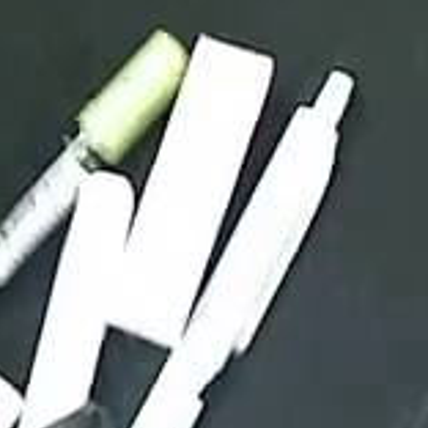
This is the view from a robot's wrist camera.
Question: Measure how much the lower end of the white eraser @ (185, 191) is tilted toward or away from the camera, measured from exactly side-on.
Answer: 5° toward the camera

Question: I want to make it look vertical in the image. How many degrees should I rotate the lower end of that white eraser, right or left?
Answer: turn it 19° right

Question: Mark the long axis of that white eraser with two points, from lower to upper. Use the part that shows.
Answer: (136, 335) and (236, 45)

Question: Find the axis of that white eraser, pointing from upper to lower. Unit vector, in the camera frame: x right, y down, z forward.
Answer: [-0.32, 0.94, -0.08]

